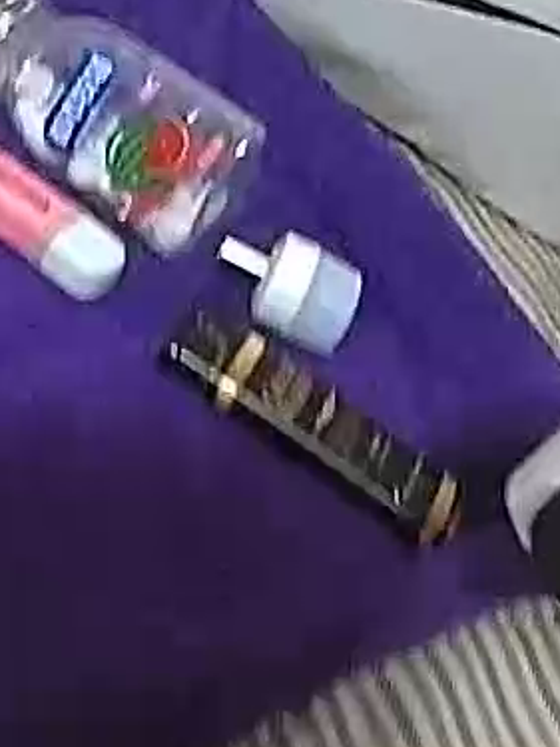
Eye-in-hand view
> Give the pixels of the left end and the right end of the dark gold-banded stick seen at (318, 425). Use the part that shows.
(177, 324) and (455, 530)
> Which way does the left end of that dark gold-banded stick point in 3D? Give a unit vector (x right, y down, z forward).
(-0.82, -0.56, -0.04)
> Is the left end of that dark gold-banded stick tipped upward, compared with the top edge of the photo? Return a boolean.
true
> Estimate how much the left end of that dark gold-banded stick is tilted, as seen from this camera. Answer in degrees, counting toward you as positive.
5
